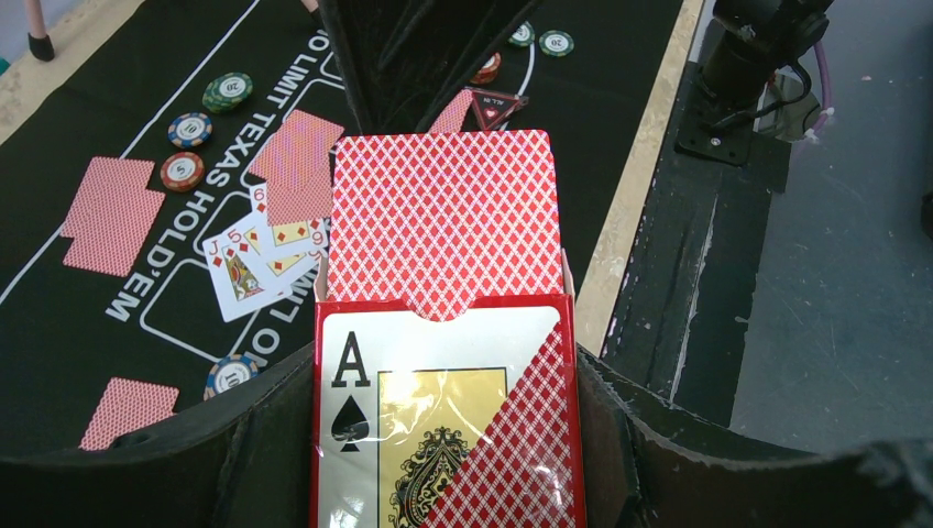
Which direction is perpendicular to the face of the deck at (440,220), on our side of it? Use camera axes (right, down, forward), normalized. (-0.02, -0.36, -0.93)
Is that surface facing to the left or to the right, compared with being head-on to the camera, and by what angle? Left by 5°.
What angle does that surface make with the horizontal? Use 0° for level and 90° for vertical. 3°.
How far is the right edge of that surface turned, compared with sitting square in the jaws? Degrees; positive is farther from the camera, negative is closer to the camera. -1
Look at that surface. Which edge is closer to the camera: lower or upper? Lower.
